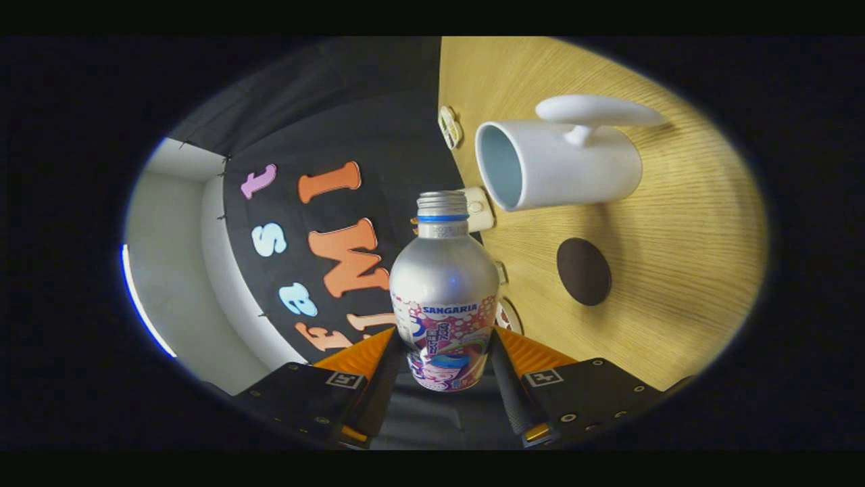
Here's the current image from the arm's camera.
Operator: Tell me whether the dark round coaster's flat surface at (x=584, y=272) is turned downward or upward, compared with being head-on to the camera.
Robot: downward
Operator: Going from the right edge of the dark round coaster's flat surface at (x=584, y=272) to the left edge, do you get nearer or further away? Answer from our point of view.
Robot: further away
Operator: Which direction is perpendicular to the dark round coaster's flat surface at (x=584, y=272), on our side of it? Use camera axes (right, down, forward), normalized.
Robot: [-0.97, 0.24, 0.01]
